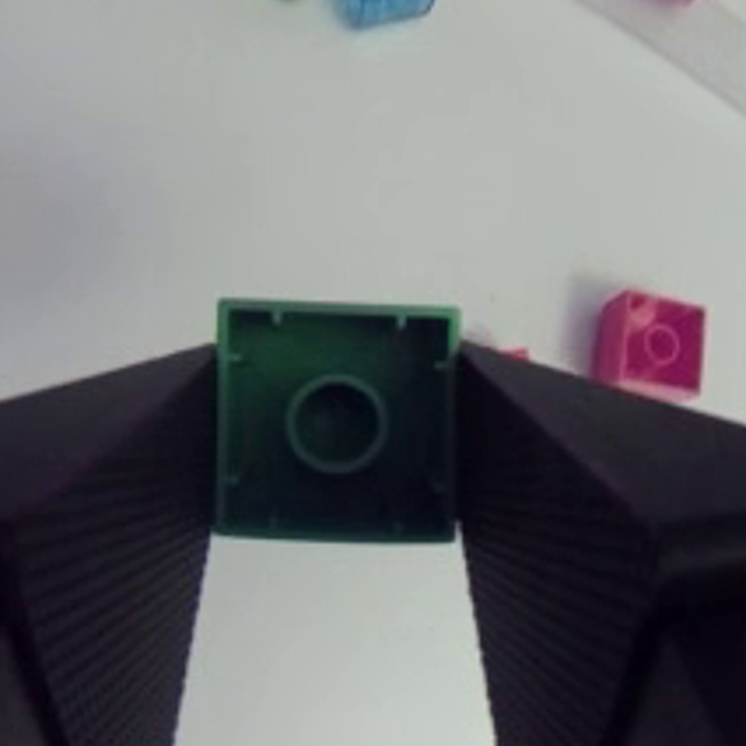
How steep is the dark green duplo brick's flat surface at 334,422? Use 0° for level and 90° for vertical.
19 degrees
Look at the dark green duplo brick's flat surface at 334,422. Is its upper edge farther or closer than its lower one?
closer
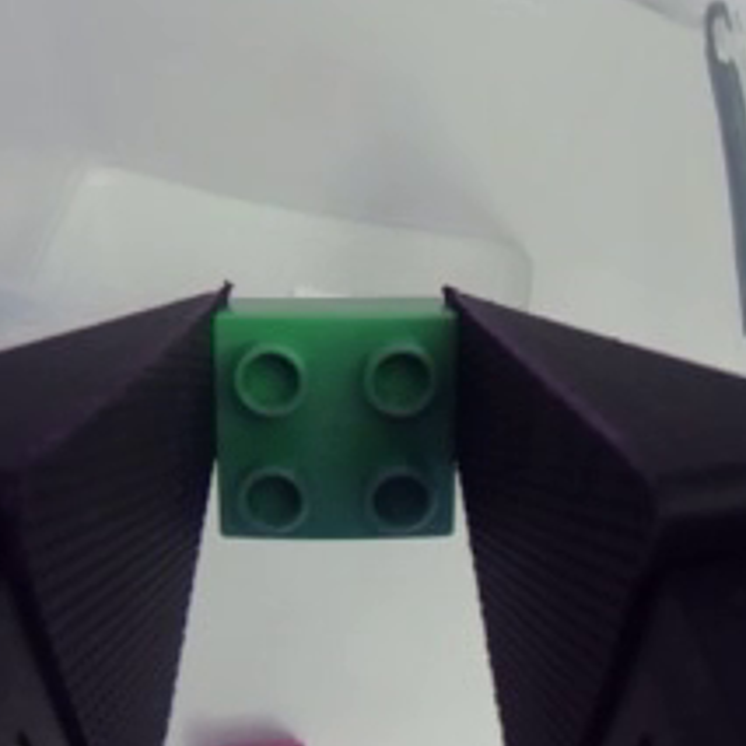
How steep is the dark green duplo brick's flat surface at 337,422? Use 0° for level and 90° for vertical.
41 degrees
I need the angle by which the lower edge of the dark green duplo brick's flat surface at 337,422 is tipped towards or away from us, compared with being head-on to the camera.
23 degrees away
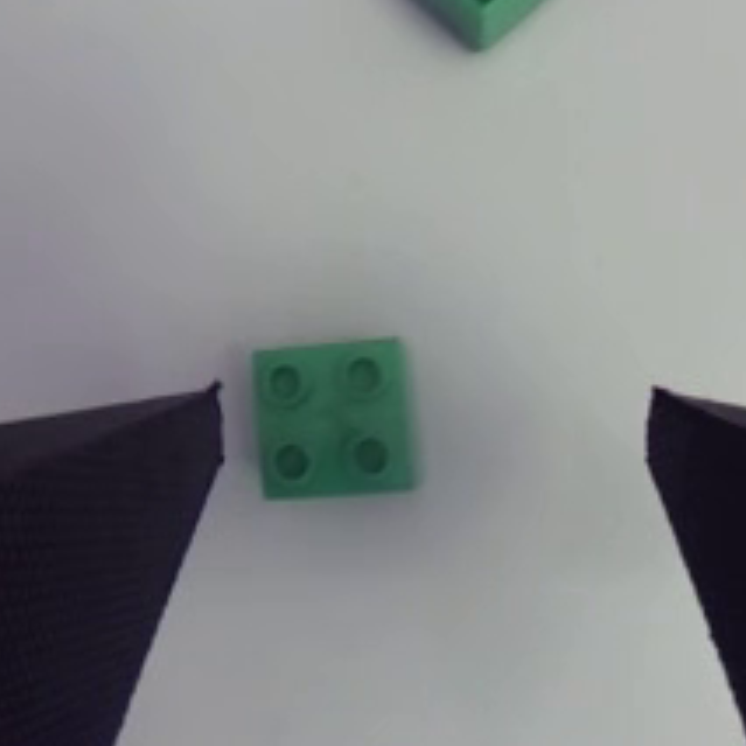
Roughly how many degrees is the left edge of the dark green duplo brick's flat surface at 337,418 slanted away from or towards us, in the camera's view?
13 degrees away
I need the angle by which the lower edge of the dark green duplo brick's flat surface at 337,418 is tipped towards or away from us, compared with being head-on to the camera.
4 degrees towards
